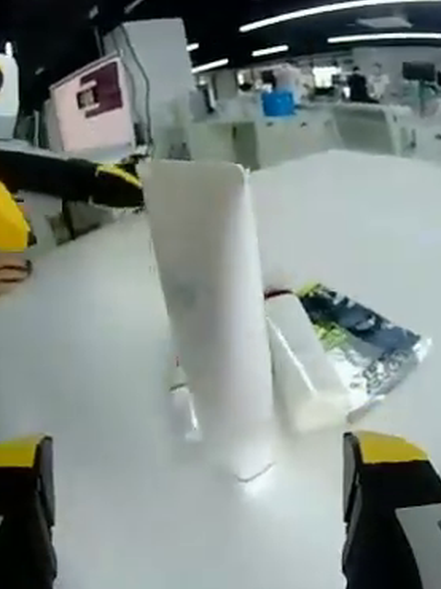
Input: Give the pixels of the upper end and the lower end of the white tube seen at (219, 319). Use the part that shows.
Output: (190, 155) and (244, 482)
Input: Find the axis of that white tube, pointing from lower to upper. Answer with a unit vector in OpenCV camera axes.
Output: (-0.14, -0.87, -0.48)
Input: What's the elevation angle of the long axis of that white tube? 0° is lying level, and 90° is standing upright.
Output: 87 degrees
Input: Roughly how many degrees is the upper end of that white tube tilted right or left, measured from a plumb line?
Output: right by 1 degree
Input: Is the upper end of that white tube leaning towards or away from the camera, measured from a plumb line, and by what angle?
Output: away by 3 degrees
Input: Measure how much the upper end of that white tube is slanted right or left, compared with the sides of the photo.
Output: left by 9 degrees
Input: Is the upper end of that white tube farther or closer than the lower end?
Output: closer
